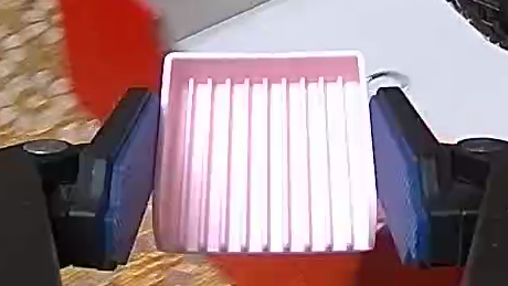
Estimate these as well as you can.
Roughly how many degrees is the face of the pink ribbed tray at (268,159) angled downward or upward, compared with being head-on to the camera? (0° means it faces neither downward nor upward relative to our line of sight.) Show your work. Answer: Normal (right, down, forward): [-0.04, -0.29, -0.96]
Result: Up by 15°.
